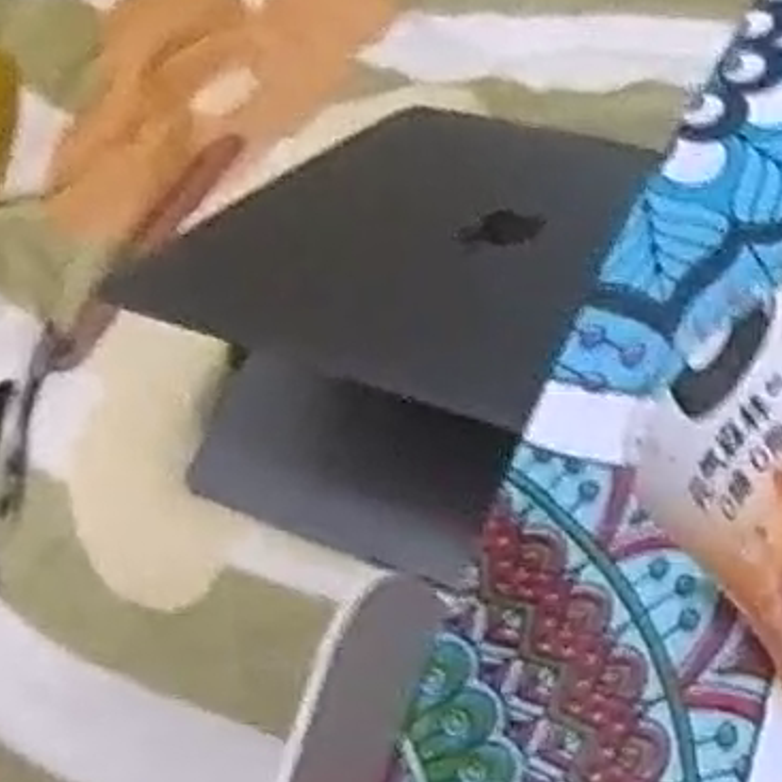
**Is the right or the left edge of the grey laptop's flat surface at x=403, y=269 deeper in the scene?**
left

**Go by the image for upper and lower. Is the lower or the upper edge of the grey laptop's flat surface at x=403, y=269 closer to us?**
lower

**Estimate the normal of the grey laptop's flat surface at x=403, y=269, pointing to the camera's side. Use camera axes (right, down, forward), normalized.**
(-0.16, -0.85, -0.51)

